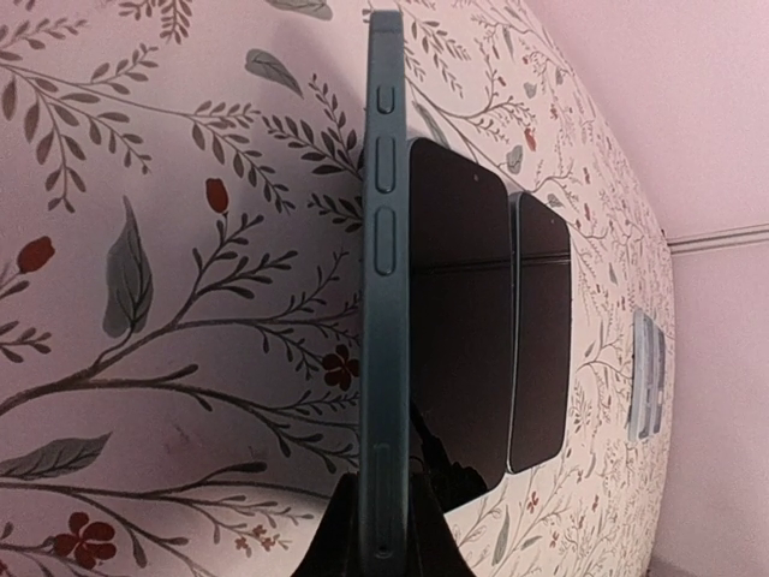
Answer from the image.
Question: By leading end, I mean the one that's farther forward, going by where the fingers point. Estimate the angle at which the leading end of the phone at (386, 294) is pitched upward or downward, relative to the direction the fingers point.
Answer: 53° upward.

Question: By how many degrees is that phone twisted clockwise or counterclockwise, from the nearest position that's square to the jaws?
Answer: 1° clockwise.

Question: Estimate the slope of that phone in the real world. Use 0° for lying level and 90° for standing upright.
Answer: 3°.

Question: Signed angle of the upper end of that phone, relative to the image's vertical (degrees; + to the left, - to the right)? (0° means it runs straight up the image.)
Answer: -1

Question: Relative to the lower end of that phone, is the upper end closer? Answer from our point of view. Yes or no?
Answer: No.

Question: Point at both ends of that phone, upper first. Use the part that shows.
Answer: (388, 11) and (382, 576)

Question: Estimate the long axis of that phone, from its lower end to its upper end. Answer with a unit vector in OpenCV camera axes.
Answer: [0.01, -0.98, 0.19]

